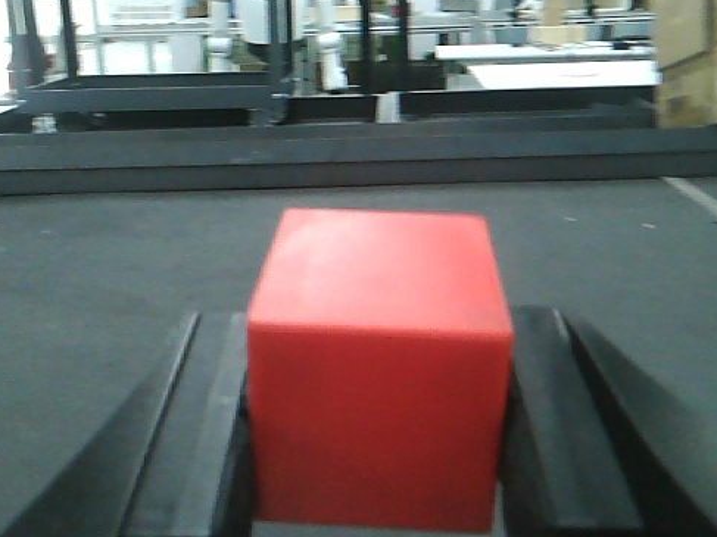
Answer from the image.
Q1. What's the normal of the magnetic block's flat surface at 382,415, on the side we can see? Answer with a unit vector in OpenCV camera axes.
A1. x=-0.03, y=0.57, z=-0.82

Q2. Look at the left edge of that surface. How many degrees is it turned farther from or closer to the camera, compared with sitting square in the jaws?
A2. 2° farther from the camera

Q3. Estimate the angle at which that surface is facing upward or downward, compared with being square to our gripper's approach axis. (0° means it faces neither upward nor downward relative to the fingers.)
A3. 5° downward

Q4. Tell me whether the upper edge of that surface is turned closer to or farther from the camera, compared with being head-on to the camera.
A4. Closer to the camera

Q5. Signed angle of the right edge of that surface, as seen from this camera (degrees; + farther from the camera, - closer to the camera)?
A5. -1

